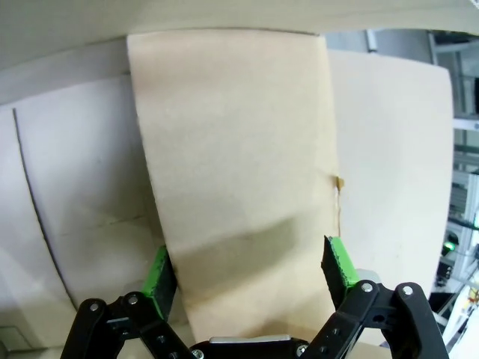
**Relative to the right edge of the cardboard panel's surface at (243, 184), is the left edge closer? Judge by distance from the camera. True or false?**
true

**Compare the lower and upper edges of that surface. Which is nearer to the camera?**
the upper edge

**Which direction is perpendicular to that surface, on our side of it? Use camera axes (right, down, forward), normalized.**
x=0.43, y=0.17, z=-0.89

